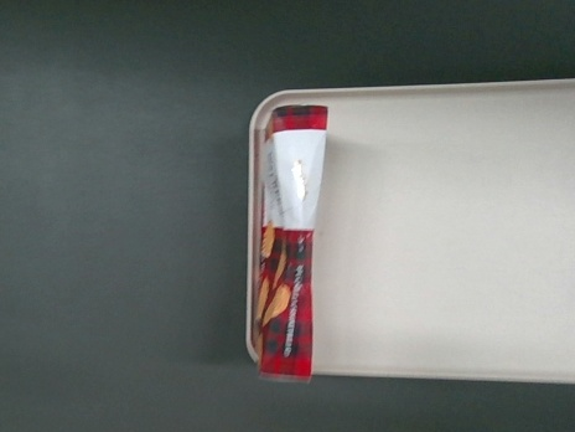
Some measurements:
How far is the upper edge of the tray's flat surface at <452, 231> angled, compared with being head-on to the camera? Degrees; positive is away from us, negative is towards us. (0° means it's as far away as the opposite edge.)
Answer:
-3
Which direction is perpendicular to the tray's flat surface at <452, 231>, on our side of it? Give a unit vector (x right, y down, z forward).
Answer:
x=0.06, y=0.00, z=-1.00
